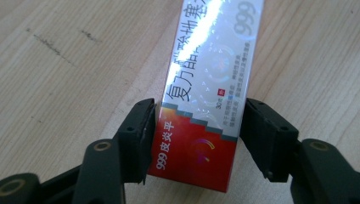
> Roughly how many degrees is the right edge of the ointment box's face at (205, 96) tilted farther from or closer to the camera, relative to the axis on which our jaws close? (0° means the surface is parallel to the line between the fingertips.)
closer to the camera by 4°
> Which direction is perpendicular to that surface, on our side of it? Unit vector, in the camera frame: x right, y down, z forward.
(-0.06, -0.06, -1.00)
